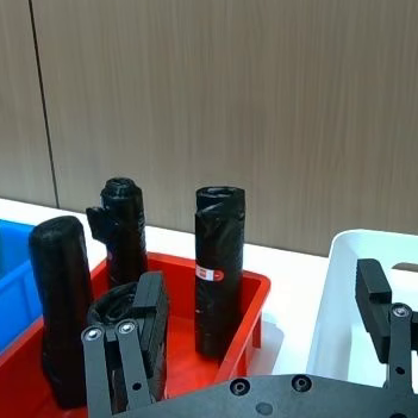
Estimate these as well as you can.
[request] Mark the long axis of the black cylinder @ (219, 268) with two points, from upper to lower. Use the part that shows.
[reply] (223, 187) and (215, 357)
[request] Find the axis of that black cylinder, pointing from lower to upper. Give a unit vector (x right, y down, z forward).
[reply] x=0.03, y=-0.94, z=-0.34
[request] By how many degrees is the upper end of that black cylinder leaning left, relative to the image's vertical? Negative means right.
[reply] -3
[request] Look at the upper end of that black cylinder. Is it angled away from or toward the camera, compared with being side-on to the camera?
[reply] toward the camera
